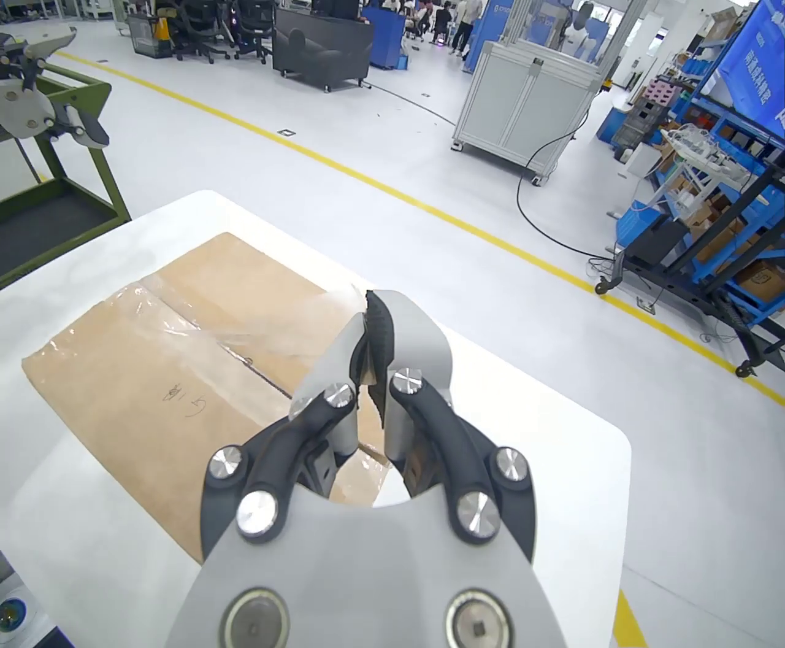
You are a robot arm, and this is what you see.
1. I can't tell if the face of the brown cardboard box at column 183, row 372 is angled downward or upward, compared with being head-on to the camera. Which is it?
Up.
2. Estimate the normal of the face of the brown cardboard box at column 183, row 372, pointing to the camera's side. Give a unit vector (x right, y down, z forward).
[0.23, -0.57, -0.79]
